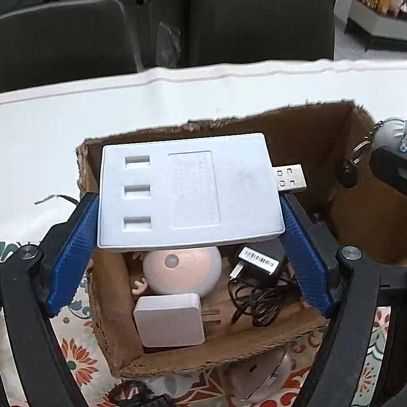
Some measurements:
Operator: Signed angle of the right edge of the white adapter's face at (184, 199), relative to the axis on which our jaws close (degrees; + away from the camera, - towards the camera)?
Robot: -3
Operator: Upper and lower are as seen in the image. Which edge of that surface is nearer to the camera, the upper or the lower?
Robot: lower
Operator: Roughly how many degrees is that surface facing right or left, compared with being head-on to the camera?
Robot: left by 3 degrees
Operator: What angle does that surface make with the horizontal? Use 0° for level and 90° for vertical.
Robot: 13 degrees
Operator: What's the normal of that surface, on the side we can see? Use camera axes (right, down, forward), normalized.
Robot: [0.00, -0.29, -0.96]
